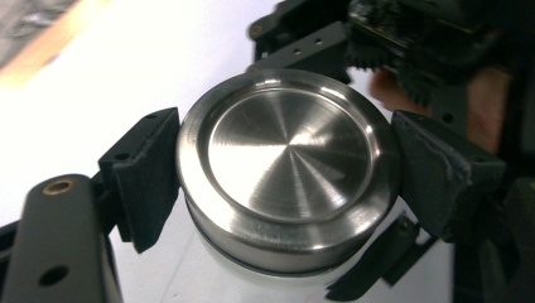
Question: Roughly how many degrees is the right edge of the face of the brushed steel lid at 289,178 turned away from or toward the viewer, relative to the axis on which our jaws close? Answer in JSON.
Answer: {"direction": "away", "degrees": 2}

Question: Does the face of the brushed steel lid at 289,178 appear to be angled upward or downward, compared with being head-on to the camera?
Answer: Up

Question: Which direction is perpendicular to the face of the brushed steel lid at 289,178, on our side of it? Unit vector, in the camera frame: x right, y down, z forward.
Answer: x=0.03, y=-0.50, z=-0.87

